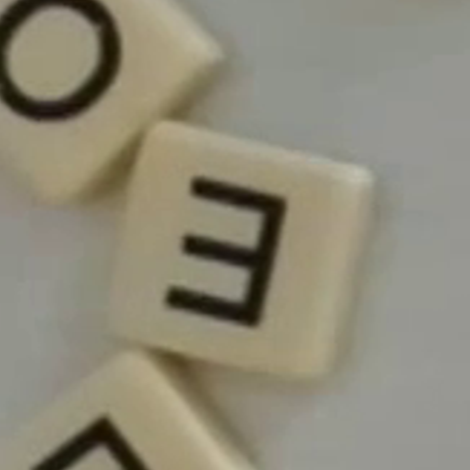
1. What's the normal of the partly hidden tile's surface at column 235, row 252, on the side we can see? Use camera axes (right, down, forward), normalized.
x=-0.46, y=0.07, z=-0.88
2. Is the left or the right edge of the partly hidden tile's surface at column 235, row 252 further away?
left
